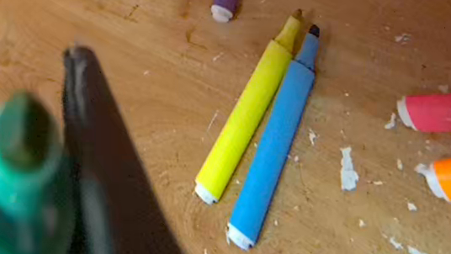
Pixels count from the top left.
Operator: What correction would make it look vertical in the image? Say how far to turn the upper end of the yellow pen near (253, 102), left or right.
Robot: Turn it left by 28°
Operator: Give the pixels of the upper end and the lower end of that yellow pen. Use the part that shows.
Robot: (300, 12) and (202, 200)
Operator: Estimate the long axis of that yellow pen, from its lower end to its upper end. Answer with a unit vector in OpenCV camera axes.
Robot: [0.56, -0.83, -0.03]
